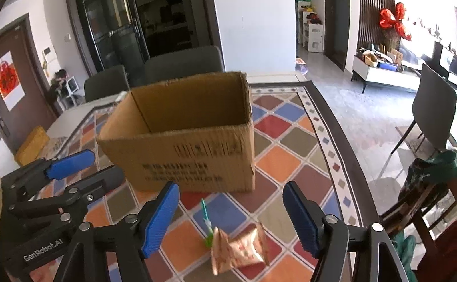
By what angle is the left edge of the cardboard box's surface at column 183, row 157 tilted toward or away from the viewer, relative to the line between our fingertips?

Away by 1 deg

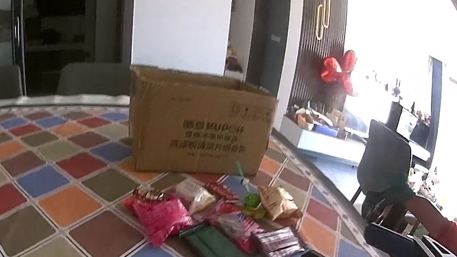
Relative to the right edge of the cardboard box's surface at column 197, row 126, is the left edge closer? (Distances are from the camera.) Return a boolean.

True

